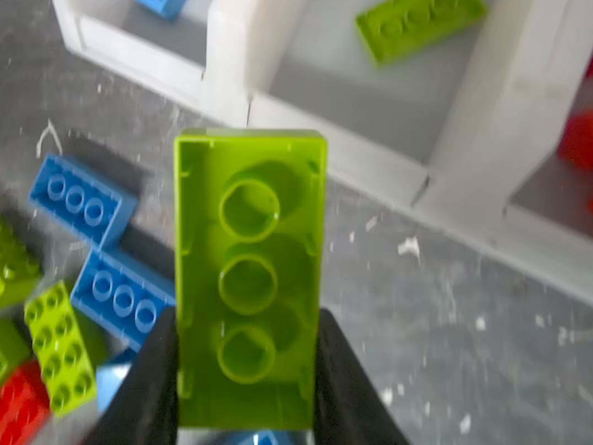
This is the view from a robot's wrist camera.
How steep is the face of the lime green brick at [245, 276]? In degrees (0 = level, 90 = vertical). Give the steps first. Normal (right, down, forward): (0.09, 0.27, -0.96)
Up: (-0.12, 0.08, -0.99)
Result: 16°
